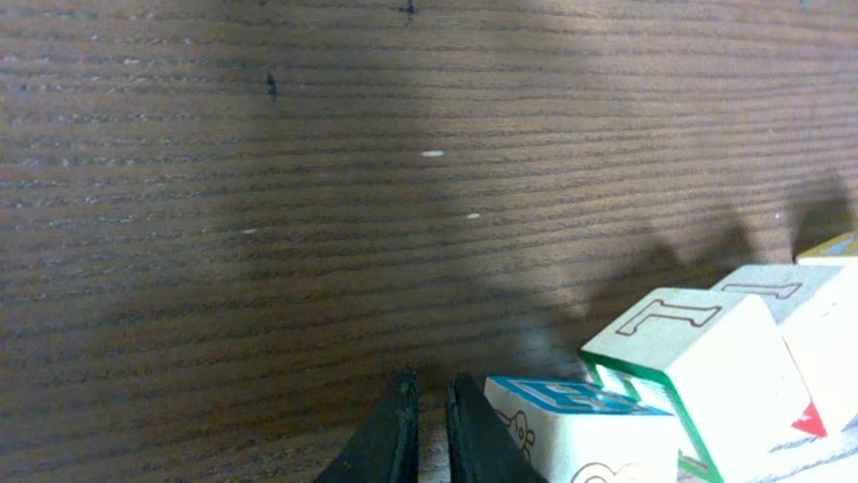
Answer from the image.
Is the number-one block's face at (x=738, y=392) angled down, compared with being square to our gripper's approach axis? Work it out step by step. Normal (right, down, forward): x=0.24, y=-0.08, z=-0.97
Fingers: x=0.01, y=-0.44, z=0.90
Result: no
